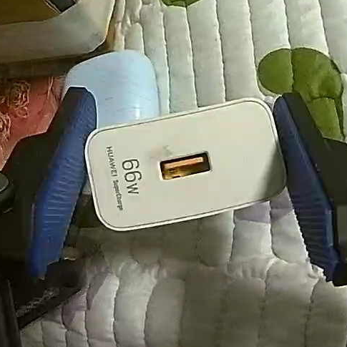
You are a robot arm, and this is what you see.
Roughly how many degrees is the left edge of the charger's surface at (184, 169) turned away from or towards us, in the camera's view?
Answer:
away by 2°
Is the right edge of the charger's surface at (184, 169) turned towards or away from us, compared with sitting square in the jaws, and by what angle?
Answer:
towards by 2°
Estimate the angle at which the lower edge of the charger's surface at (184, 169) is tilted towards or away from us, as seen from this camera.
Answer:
towards by 2°
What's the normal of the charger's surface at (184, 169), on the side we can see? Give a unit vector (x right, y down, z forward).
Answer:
[-0.05, -0.03, -1.00]
